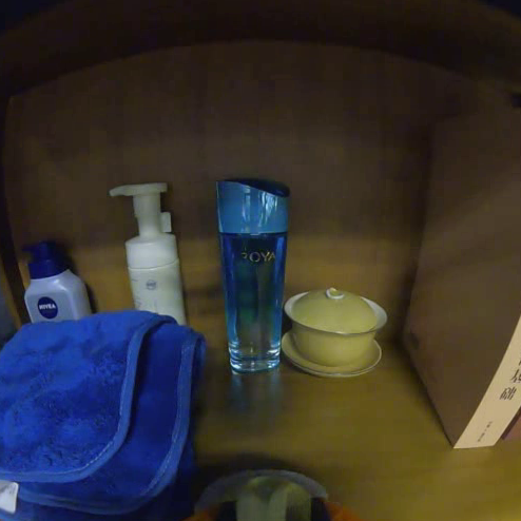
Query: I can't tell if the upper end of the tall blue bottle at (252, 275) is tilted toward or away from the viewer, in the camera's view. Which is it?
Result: toward
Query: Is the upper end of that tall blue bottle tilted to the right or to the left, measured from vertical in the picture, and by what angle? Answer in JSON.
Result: {"direction": "none", "degrees": 0}
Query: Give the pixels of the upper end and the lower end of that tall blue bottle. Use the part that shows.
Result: (253, 179) and (253, 372)
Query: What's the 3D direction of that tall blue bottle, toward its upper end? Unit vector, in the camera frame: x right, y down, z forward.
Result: [0.01, -0.94, -0.34]
